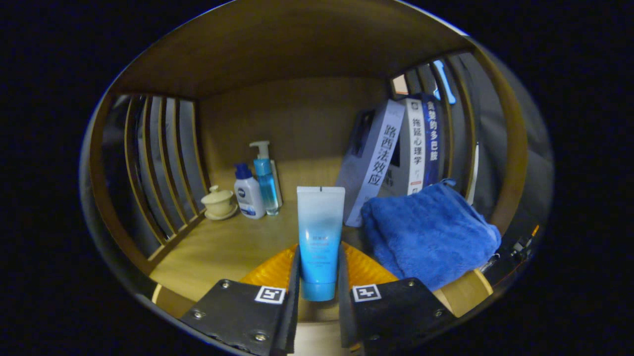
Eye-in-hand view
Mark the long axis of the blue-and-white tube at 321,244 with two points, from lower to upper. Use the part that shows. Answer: 318,301 and 323,186
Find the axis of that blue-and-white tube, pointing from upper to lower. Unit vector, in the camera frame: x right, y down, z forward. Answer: [-0.04, 0.99, -0.17]
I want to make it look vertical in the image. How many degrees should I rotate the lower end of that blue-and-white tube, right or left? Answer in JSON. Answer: {"turn": "right", "degrees": 2}
